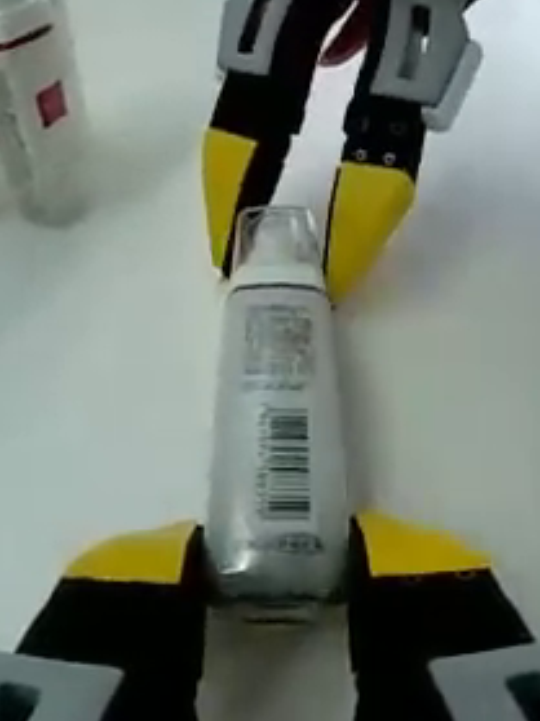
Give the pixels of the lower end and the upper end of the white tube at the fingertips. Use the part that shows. x=277, y=621 and x=281, y=207
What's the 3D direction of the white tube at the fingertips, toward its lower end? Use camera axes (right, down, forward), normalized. (-0.02, 0.76, -0.65)
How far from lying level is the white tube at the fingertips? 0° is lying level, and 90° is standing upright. 1°
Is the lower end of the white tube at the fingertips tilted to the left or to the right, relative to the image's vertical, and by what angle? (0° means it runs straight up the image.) 1° left
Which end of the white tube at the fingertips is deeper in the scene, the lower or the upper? upper
